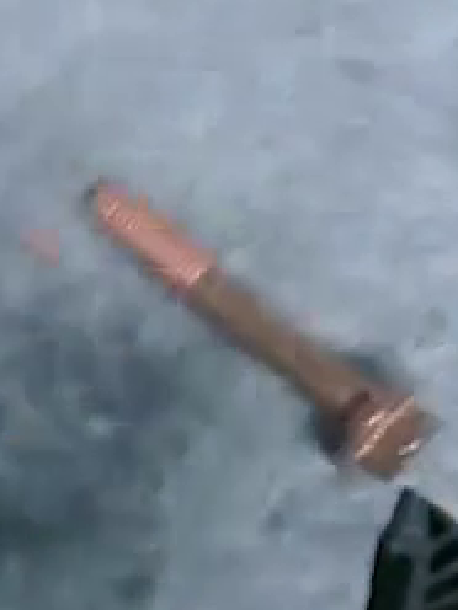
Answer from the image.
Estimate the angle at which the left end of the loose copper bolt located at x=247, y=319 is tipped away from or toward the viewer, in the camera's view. 14° away
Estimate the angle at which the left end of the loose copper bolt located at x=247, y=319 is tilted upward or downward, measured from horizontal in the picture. 39° up
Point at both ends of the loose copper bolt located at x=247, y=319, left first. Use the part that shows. x=87, y=191 and x=417, y=454
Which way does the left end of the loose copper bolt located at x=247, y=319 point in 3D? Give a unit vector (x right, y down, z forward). [-0.75, -0.61, 0.25]
